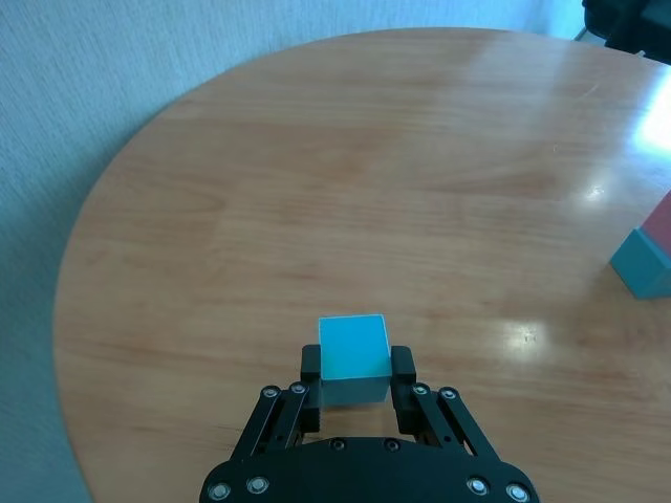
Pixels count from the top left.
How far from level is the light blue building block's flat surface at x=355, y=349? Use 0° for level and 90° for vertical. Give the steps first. Normal (right, down, forward): x=-0.05, y=-0.73, z=-0.68
Up: x=-0.02, y=-0.66, z=-0.75
Result: 6 deg
